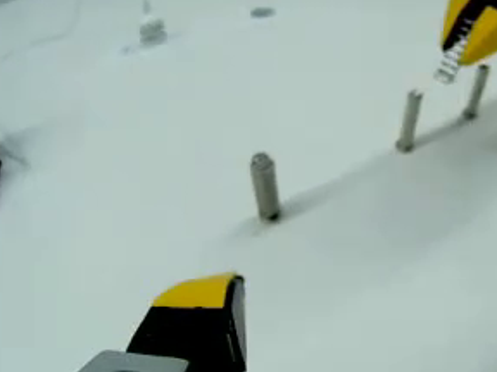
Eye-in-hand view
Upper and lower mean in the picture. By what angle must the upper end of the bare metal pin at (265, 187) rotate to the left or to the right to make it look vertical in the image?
Turn it right by 9 degrees

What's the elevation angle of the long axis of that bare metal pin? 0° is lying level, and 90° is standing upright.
89 degrees

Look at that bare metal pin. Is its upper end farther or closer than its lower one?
Closer

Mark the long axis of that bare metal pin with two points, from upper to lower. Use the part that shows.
(260, 153) and (271, 220)

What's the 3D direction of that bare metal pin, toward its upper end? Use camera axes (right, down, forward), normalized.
[-0.13, -0.66, -0.74]

